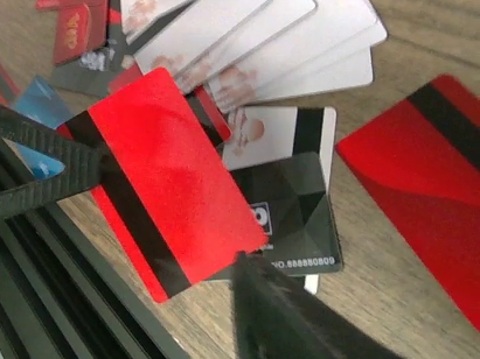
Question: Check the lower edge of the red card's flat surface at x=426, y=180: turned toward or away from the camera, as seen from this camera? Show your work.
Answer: Normal (right, down, forward): (-0.41, -0.19, -0.89)
Result: toward

